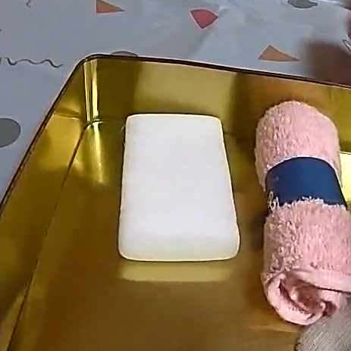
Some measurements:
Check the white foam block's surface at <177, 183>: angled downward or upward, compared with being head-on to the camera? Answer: Up
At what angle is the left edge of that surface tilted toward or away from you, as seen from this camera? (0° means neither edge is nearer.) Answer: Toward by 6°
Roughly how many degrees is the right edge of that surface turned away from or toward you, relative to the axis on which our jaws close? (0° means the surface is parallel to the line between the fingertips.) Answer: Away by 4°
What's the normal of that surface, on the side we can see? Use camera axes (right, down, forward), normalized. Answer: (0.07, -0.68, -0.73)
